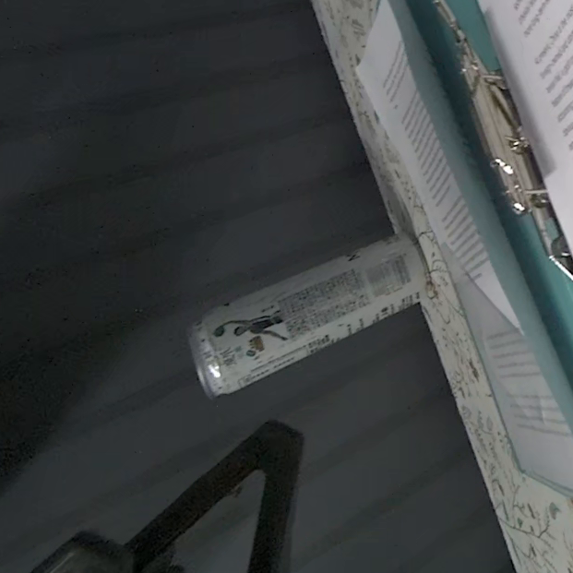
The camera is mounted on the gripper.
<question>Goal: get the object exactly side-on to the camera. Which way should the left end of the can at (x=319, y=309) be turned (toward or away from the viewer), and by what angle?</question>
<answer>turn it 3° away from the viewer</answer>
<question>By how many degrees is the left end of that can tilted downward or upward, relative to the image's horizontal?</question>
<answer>26° down</answer>
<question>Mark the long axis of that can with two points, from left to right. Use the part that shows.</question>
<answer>(x=195, y=368) and (x=422, y=259)</answer>
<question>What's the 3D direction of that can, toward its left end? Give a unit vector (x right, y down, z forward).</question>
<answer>(-0.92, 0.38, -0.04)</answer>
